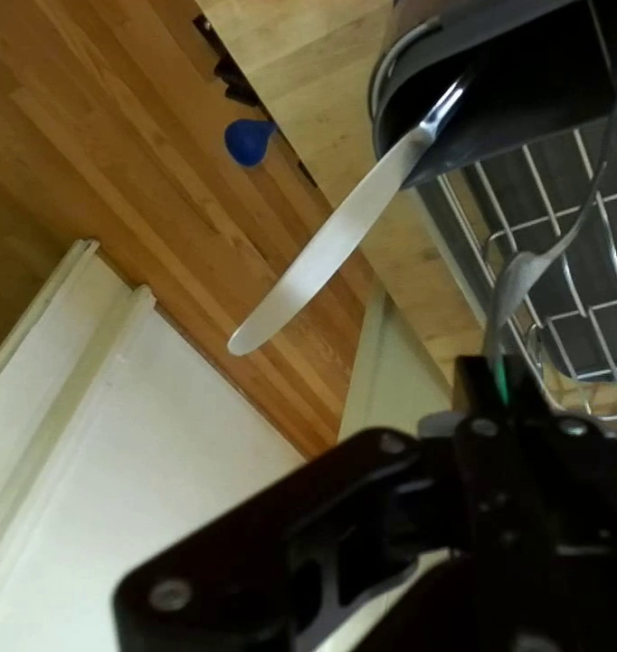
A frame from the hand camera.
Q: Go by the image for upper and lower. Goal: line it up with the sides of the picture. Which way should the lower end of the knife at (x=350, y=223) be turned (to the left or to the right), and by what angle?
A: Turn it to the right by 39 degrees.
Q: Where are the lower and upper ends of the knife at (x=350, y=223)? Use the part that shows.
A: (x=238, y=359) and (x=468, y=78)
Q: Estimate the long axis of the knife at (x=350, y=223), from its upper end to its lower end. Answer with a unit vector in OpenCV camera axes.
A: x=-0.63, y=0.78, z=-0.07
